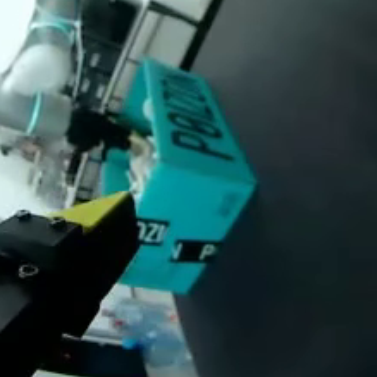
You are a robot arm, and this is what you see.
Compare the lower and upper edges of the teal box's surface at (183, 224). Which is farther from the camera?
the lower edge
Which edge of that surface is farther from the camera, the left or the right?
the right edge
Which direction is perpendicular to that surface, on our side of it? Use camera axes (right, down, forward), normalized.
[0.20, 0.63, -0.75]
